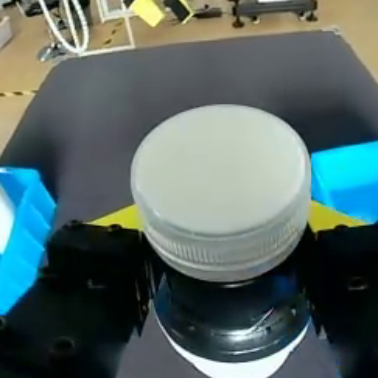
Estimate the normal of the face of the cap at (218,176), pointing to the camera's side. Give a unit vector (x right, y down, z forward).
[-0.15, -0.49, -0.86]
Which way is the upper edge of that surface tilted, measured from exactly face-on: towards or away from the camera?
Away
